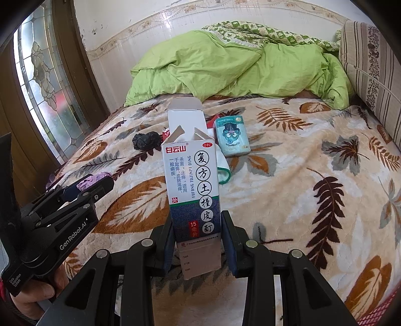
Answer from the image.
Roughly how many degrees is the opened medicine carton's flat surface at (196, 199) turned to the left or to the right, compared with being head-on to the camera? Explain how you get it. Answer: Normal (right, down, forward): x=0.25, y=0.04, z=-0.97
Result: right by 13°
